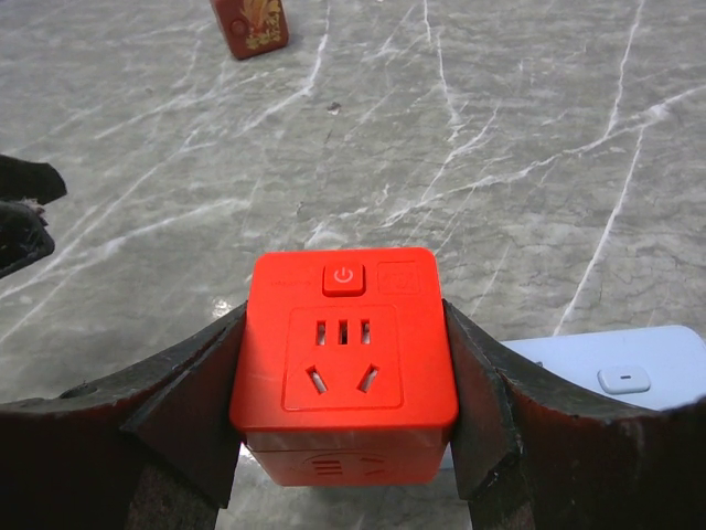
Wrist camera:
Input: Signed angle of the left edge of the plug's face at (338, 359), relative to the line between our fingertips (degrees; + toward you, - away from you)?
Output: -2
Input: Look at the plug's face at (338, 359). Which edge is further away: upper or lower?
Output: Upper.
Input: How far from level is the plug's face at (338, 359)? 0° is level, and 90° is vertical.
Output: 5 degrees.
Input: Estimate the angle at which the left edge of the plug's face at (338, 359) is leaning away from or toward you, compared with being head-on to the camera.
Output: Away by 5 degrees.
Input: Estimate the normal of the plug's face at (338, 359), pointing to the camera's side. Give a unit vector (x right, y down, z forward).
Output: [-0.06, -0.64, -0.77]
